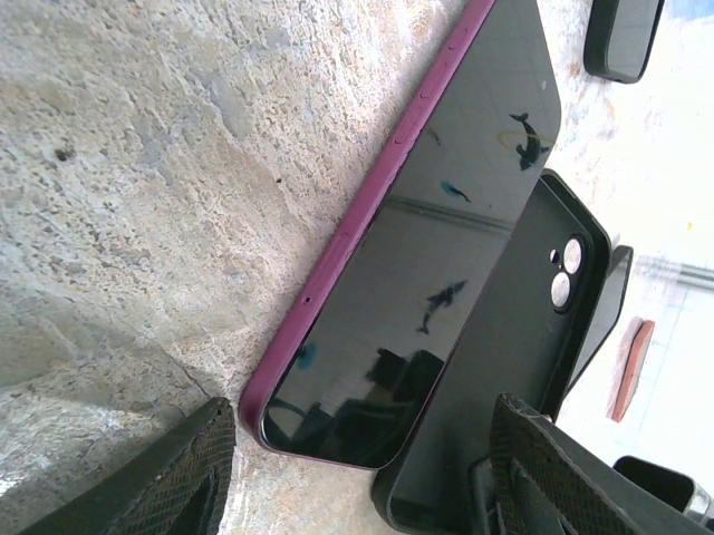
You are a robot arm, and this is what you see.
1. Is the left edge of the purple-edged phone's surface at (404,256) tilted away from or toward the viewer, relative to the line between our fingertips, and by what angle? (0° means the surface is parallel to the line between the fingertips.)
45 deg toward the viewer.
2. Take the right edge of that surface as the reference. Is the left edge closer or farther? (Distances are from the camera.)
Closer.
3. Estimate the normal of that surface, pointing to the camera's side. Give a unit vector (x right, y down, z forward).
(0.71, 0.27, -0.65)
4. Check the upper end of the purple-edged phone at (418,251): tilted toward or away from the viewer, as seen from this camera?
Away from the viewer.
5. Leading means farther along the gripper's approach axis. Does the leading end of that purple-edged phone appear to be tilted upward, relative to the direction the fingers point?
Yes.
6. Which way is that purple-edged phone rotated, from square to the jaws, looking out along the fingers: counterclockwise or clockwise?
Clockwise.
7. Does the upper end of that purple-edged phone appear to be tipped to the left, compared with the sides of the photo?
No.
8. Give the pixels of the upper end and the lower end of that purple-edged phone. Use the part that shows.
(546,7) and (303,469)
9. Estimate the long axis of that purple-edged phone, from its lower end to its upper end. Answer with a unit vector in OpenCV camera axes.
(0.47, -0.87, 0.16)
